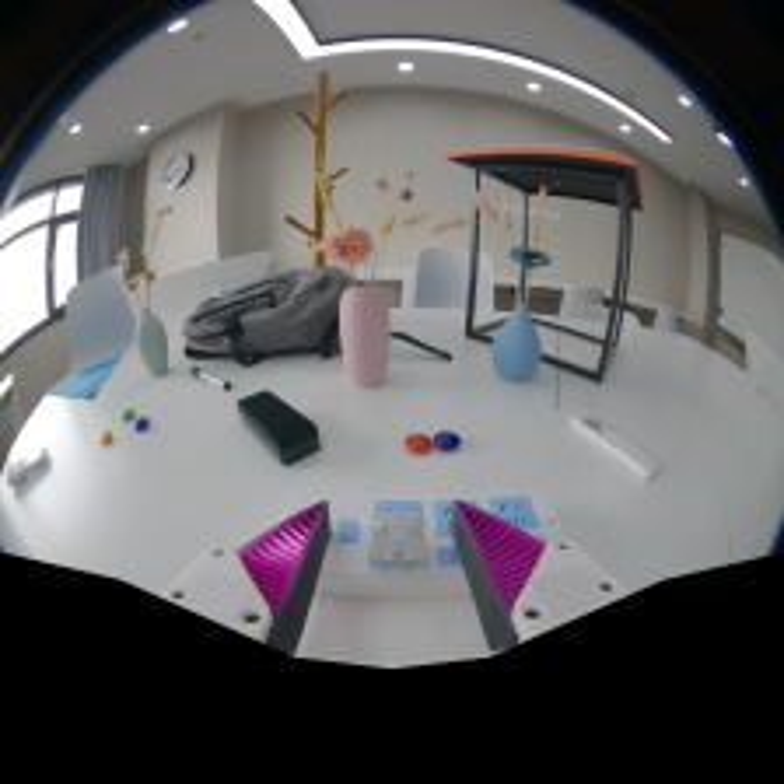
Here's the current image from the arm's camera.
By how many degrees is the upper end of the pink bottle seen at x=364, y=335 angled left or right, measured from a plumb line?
Left by 2°.
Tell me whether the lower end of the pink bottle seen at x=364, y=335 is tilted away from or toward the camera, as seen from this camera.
Away from the camera.
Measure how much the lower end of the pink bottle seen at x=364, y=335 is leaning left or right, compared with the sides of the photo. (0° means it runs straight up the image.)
Right by 3°.
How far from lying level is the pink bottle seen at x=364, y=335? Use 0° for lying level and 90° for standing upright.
88°.
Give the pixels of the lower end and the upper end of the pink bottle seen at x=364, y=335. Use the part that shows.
x=368, y=387 and x=362, y=284
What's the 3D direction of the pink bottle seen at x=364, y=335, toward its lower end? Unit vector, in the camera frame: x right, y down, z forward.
(0.03, 0.90, 0.44)
